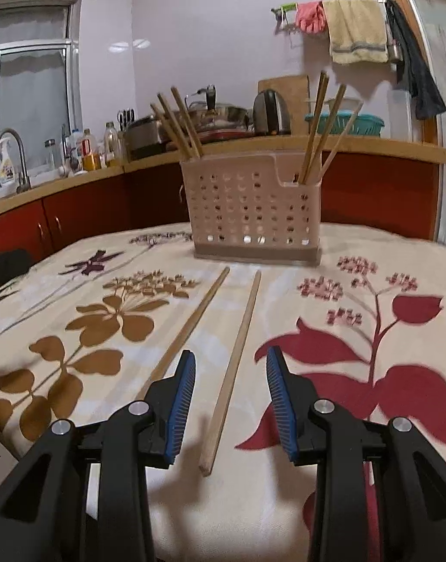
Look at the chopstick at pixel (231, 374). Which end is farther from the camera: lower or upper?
The upper end
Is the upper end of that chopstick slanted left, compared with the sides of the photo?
No
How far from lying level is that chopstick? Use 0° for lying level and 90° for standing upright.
0 degrees
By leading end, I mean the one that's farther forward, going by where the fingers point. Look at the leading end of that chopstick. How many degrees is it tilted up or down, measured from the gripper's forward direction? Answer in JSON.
{"direction": "up", "degrees": 15}
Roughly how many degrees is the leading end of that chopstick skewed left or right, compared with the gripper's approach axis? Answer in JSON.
{"direction": "right", "degrees": 12}
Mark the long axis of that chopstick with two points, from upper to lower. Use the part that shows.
(259, 270) and (200, 475)
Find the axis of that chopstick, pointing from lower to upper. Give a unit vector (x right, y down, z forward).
x=0.23, y=-0.45, z=0.86
